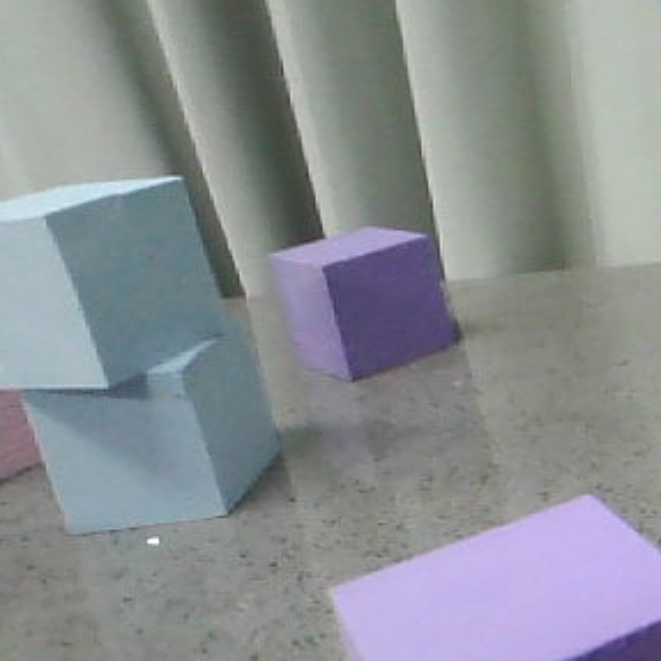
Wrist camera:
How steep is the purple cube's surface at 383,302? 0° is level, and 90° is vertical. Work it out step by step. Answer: Normal (right, down, forward): [0.45, 0.11, -0.89]
Up: [-0.23, -0.94, -0.25]
Result: 89 degrees
